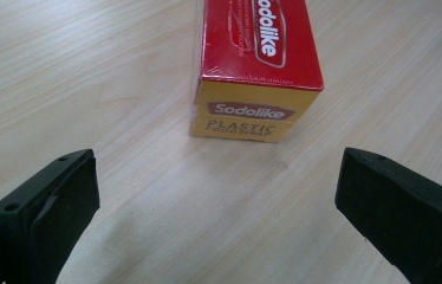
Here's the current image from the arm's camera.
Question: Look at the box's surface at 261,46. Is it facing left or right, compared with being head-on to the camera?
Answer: right

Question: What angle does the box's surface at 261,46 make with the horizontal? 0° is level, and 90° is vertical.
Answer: 1°

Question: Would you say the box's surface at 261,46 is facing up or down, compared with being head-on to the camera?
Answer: up

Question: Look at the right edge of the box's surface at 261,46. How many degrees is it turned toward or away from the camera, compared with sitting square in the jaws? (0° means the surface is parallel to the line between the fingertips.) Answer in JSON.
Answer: {"direction": "away", "degrees": 4}

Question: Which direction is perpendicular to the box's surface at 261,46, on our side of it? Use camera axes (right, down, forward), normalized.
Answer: x=0.18, y=-0.39, z=-0.90

